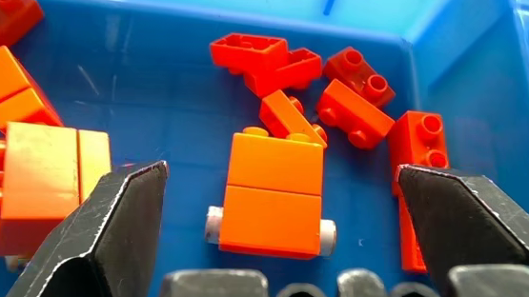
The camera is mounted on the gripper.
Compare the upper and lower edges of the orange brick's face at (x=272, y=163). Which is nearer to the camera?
The lower edge.
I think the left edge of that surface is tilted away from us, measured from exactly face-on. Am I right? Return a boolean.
False
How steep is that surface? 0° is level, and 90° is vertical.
5°.
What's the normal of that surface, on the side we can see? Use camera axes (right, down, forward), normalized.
[0.12, -0.31, -0.94]
